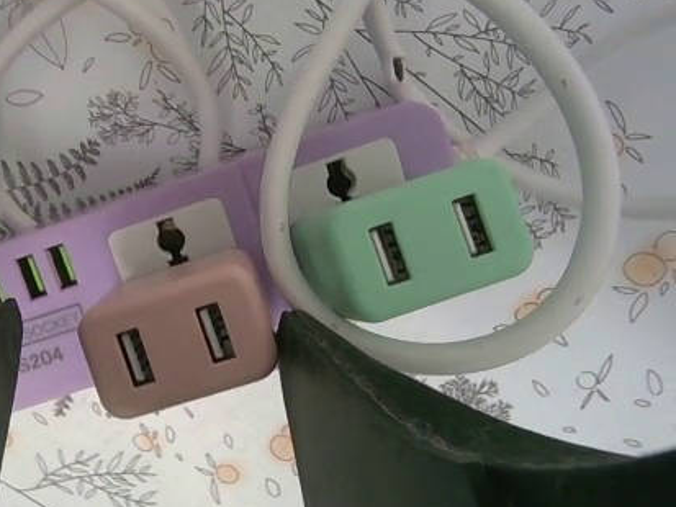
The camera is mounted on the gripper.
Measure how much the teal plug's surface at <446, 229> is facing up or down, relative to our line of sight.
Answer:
Down by 13 degrees
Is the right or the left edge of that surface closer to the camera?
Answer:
Left
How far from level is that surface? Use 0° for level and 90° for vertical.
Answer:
3 degrees
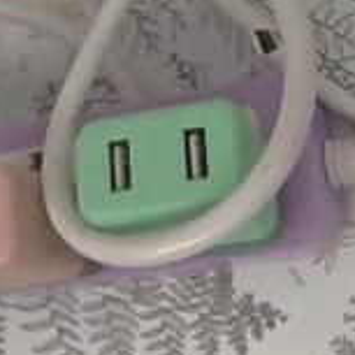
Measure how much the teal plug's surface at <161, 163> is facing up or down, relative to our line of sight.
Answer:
Up by 15 degrees
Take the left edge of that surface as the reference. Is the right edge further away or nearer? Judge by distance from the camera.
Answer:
Nearer
